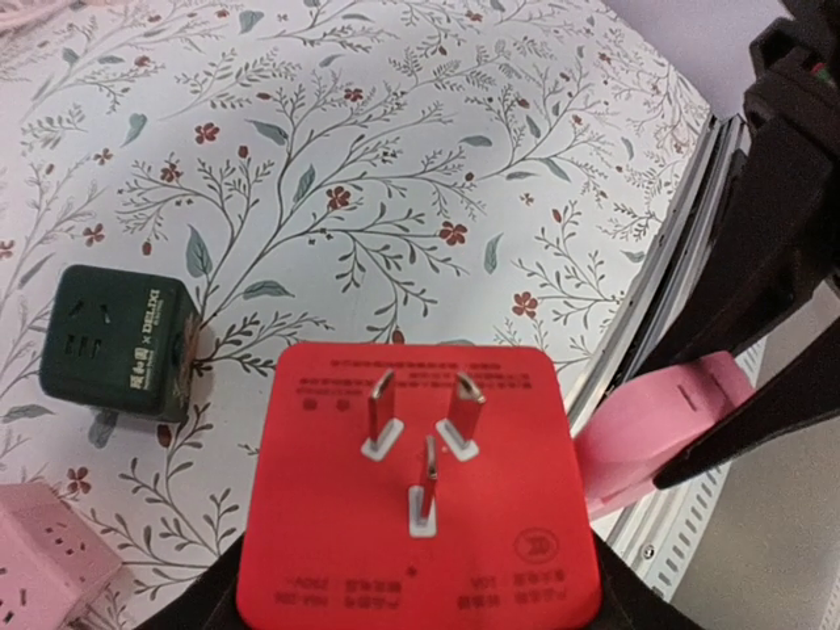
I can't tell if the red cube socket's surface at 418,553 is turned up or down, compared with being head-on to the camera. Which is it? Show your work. Normal (right, down, forward): x=0.06, y=-0.68, z=-0.73
Result: Up
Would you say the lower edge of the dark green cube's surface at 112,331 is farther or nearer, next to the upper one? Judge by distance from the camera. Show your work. Normal (right, down, forward): x=0.30, y=-0.29, z=-0.91
Result: Nearer
